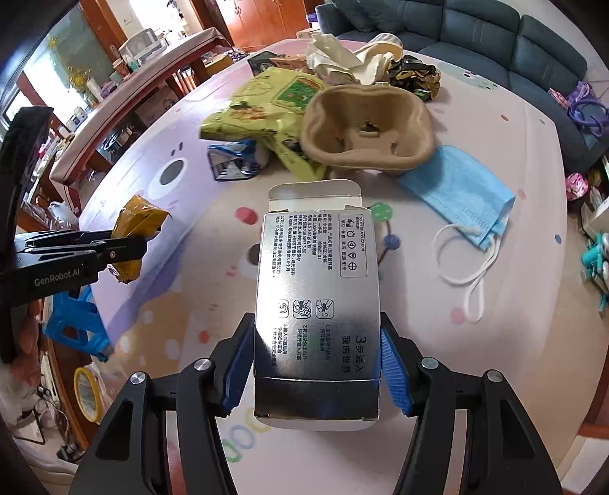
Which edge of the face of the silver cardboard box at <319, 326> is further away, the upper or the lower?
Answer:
Upper
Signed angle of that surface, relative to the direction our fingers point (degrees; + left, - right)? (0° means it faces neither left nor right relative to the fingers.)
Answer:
9
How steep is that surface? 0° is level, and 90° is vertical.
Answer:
7 degrees
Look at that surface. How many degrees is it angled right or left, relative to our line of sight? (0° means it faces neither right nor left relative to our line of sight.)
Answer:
5 degrees left
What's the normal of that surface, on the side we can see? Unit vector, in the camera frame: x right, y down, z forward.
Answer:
x=-0.14, y=-0.50, z=-0.86
